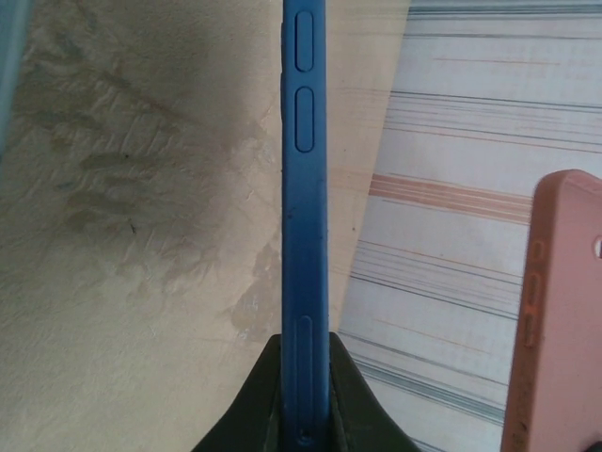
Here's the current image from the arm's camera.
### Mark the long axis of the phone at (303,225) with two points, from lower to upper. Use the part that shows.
(306,451) and (301,0)

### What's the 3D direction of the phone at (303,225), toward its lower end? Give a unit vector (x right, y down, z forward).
(0.01, 1.00, -0.04)

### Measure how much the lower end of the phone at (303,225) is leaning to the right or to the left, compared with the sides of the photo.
1° right

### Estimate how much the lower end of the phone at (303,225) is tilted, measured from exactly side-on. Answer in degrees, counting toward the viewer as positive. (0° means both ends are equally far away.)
3

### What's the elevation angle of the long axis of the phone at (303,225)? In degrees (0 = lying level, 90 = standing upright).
13°

